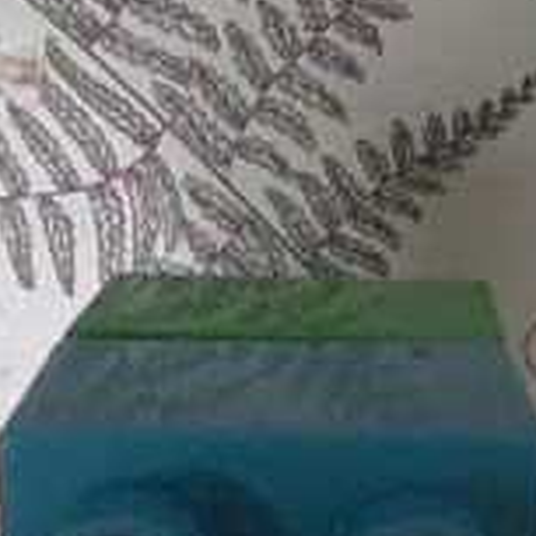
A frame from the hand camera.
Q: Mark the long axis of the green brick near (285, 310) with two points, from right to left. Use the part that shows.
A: (499, 315) and (72, 305)
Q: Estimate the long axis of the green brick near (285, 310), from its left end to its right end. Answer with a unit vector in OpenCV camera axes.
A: (1.00, 0.02, -0.04)
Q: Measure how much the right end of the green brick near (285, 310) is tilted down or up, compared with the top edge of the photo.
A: 1° down
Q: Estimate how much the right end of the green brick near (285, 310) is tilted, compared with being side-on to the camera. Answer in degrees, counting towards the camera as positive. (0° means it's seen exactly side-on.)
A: 2
